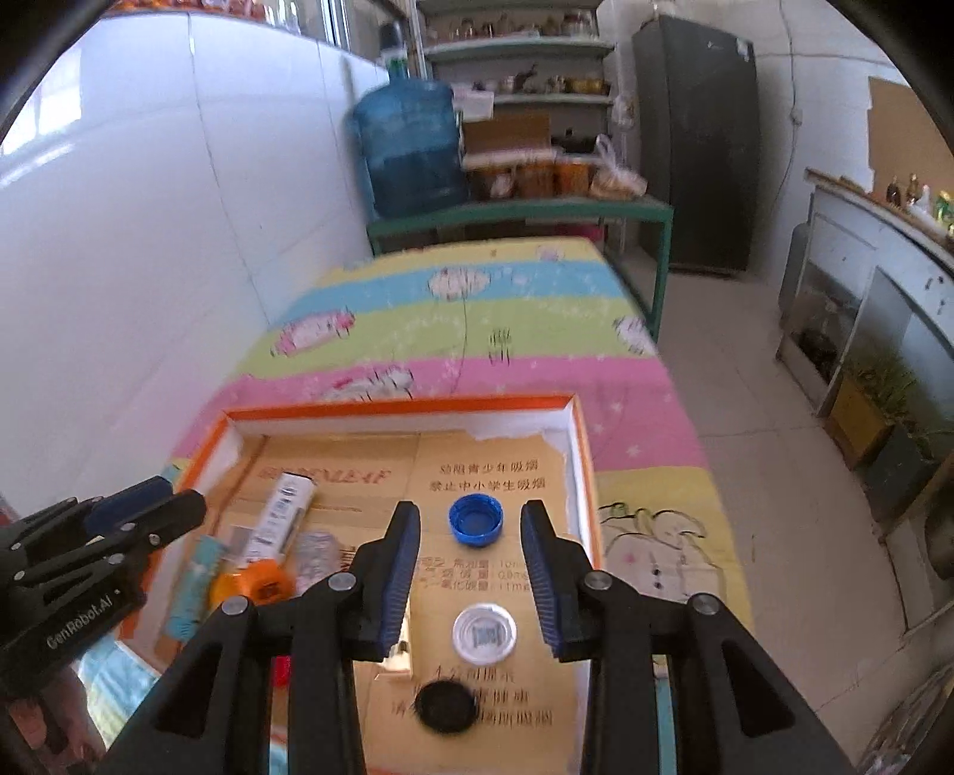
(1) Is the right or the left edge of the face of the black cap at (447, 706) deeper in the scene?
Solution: The left edge.
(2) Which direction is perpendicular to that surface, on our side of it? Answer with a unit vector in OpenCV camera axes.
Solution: x=-0.17, y=-0.70, z=-0.70
